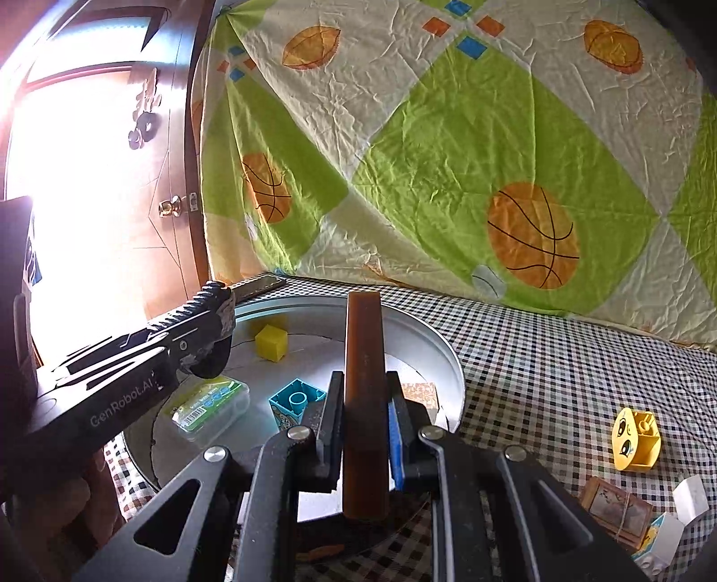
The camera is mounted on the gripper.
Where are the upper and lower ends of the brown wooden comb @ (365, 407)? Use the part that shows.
(364, 291) and (367, 522)
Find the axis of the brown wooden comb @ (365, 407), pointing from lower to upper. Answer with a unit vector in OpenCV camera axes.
x=0.00, y=-0.83, z=0.56
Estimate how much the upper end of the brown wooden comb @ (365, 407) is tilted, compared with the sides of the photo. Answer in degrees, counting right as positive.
-1
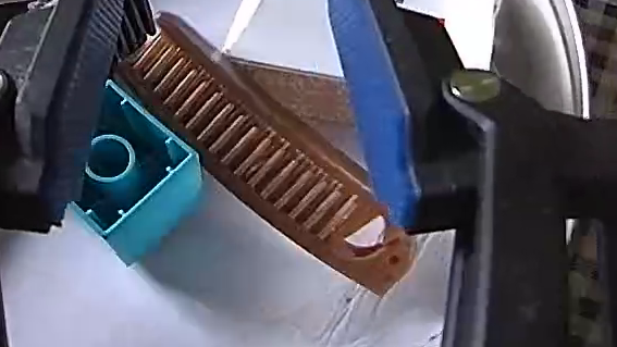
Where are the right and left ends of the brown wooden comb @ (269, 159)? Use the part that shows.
(405, 273) and (139, 34)
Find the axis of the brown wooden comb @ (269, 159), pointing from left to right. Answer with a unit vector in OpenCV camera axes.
x=0.72, y=0.66, z=-0.23
